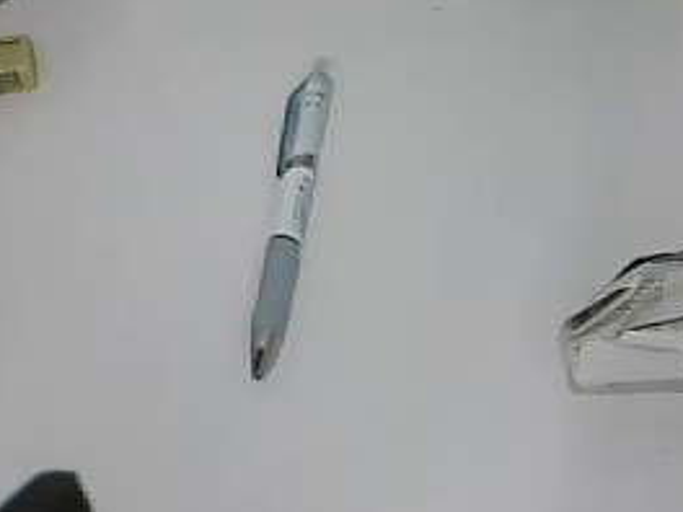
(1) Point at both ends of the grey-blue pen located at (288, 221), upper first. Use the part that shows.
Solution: (315, 61) and (261, 379)
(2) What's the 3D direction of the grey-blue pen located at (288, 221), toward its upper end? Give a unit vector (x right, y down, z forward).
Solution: (0.10, -0.77, 0.63)
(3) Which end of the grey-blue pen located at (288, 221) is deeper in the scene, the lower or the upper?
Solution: The upper end.
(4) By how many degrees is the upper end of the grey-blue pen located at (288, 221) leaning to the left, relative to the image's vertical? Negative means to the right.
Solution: -10
